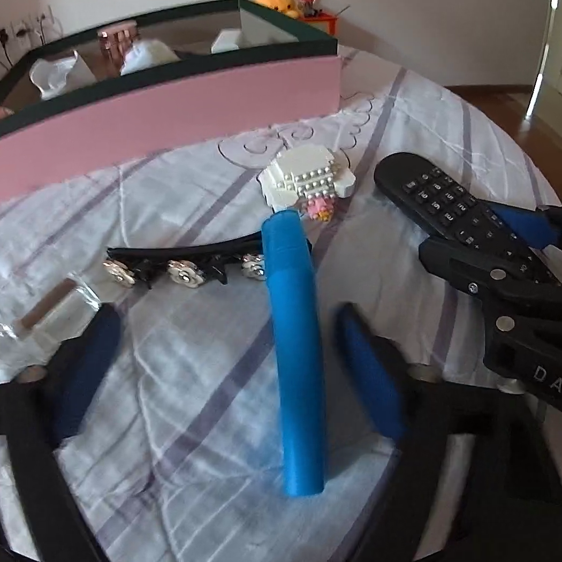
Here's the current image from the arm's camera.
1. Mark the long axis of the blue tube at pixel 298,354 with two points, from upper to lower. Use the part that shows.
279,211 and 308,495
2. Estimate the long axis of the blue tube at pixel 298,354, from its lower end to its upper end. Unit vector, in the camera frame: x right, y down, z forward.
[-0.12, -0.92, 0.38]
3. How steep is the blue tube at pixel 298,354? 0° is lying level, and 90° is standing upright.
10°
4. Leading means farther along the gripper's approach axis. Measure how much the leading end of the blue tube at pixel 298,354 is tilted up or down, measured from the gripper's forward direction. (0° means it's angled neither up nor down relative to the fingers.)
41° up
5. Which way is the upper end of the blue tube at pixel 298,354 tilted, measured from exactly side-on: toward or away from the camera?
away from the camera
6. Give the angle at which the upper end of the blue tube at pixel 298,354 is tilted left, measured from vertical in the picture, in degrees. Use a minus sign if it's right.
6
